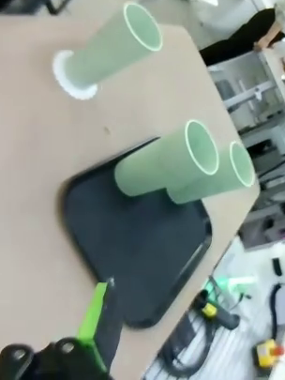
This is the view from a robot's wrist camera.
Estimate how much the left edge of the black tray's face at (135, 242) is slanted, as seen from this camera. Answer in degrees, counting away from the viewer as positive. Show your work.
Normal (right, down, forward): [0.73, -0.28, -0.62]
Result: -47

